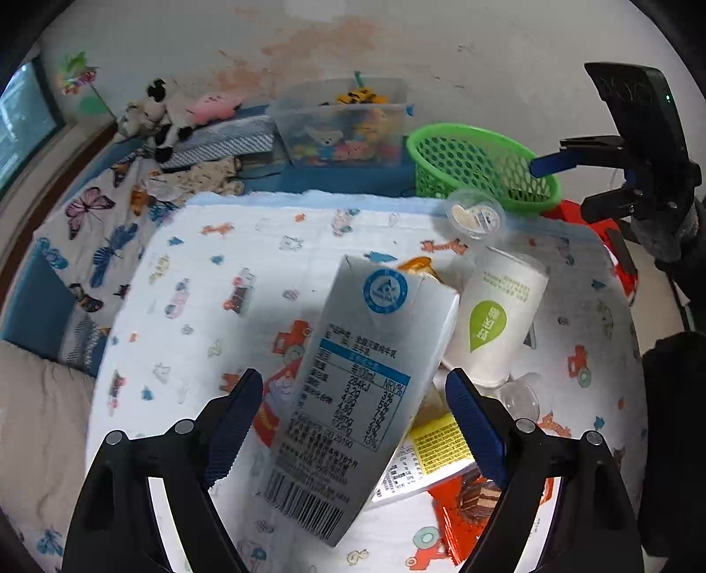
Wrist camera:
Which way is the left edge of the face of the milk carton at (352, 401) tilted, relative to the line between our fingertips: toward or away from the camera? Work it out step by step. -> Normal (right, down, forward): [-0.37, -0.23, -0.90]
Line between the fingertips: [1.00, 0.01, 0.02]
Result: Away.
